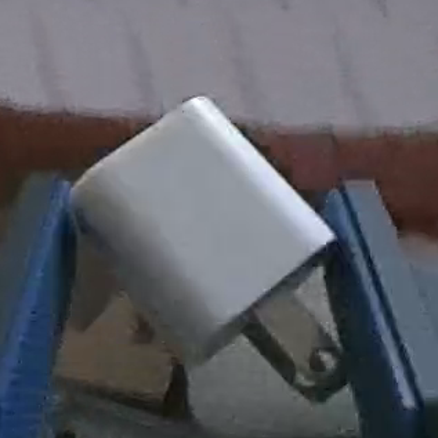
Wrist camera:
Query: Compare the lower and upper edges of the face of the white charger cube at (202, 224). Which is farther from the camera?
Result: The upper edge.
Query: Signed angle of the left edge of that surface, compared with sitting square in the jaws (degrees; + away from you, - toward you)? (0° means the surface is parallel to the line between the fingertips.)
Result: 1
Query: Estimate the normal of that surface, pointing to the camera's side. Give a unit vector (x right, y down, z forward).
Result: [0.02, -0.33, -0.94]
